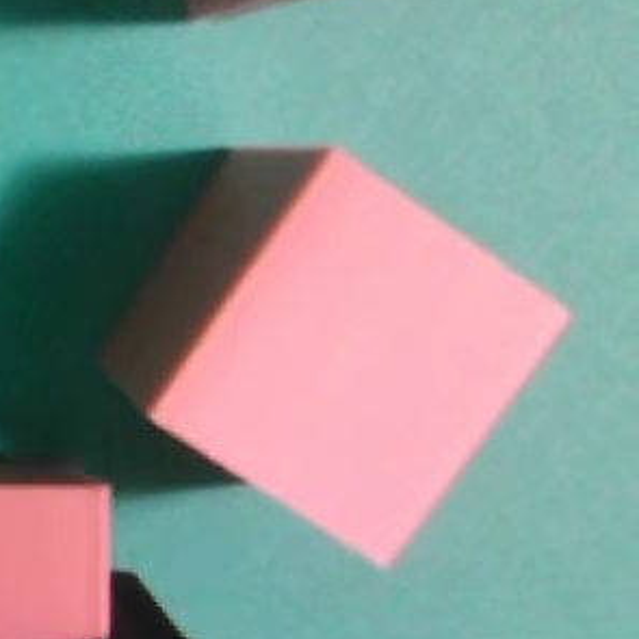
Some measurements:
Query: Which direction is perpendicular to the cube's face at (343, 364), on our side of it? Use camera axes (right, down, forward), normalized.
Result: [0.36, 0.16, -0.92]
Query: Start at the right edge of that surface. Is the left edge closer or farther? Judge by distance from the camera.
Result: Closer.
